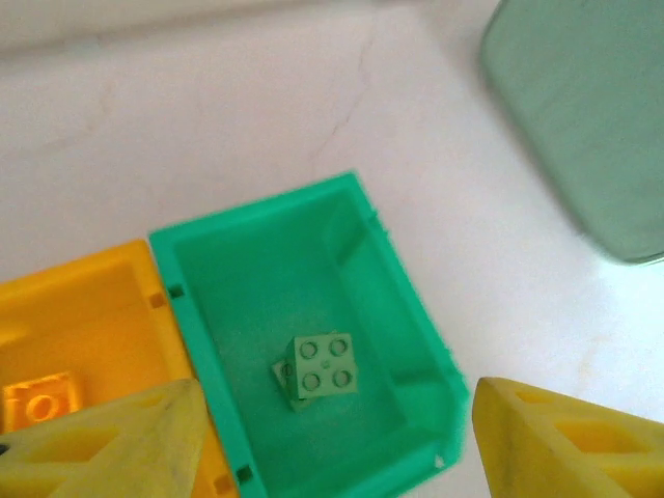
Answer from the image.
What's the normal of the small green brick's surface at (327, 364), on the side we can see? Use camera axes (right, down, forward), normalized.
[0.12, -0.15, -0.98]
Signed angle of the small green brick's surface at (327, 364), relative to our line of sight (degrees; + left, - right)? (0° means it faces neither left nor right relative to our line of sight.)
-6
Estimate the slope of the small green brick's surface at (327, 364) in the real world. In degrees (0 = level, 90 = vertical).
12 deg.
